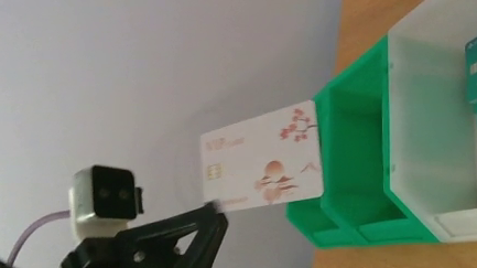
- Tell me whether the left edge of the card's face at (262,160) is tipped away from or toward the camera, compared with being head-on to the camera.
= away from the camera
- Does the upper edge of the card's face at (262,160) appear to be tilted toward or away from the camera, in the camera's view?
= away from the camera
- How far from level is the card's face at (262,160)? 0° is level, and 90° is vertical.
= 38 deg
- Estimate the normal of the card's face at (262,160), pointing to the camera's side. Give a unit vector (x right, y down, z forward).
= [-0.60, -0.22, -0.77]
